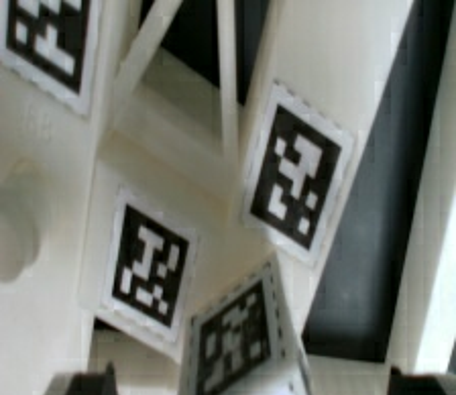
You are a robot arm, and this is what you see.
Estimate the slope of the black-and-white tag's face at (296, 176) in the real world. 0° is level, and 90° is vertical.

2°

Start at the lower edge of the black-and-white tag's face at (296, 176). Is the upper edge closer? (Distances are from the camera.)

yes

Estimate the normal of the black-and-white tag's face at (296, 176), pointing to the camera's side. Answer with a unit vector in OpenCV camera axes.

(-0.03, 0.38, -0.93)

